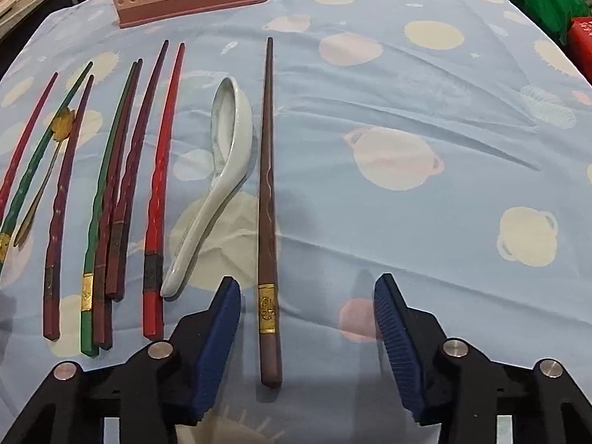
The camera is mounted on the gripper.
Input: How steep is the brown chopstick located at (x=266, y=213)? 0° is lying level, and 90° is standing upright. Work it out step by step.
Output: Ends: upper (x=270, y=37); lower (x=271, y=389)
Axis, lower to upper (right, down, forward): x=-0.05, y=-0.85, z=0.53
Up: x=-0.09, y=-0.51, z=-0.85
Result: 1°
